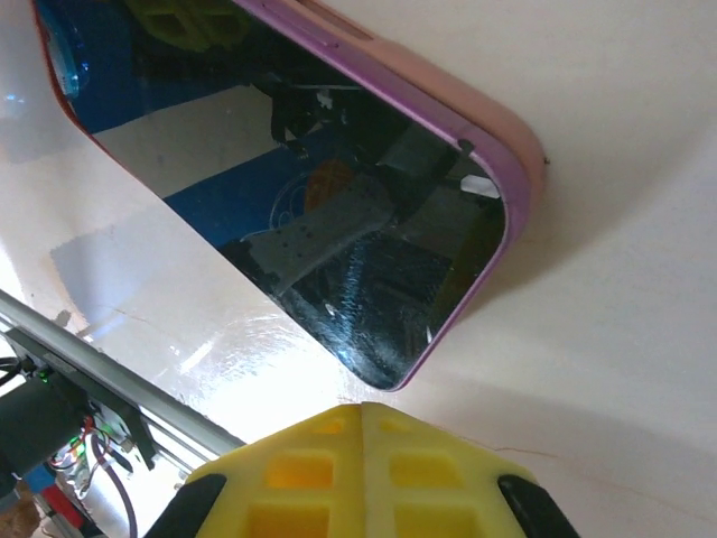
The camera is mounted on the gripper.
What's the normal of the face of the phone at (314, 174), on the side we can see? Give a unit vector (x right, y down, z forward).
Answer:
(-0.54, 0.47, -0.70)
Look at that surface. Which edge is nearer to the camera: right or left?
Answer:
Right
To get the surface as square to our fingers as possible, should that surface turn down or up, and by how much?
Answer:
Turn it up by 7°
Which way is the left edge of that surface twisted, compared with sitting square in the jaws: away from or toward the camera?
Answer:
Away
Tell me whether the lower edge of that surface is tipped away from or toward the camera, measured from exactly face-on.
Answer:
Away
